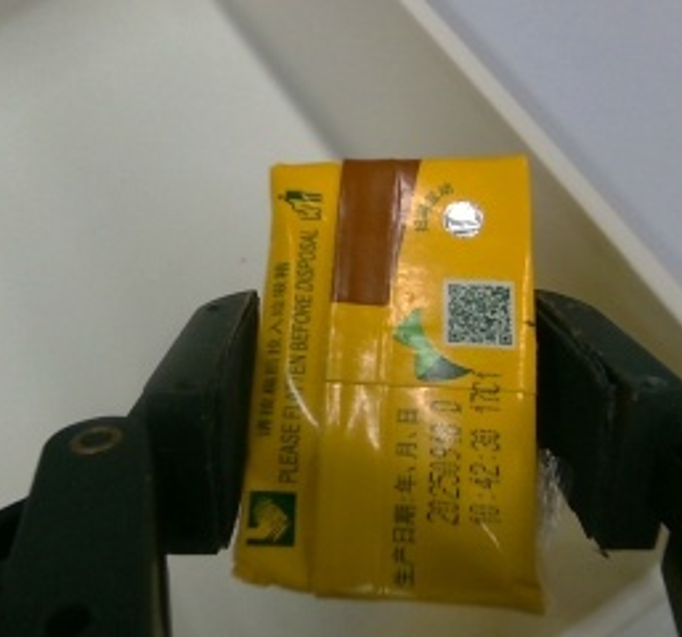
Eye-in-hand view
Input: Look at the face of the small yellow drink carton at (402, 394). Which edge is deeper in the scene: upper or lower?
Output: upper
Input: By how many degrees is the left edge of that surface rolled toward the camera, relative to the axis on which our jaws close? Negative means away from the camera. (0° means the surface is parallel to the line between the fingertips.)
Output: -7
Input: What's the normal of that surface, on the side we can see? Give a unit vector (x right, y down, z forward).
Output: (-0.14, -0.27, -0.95)
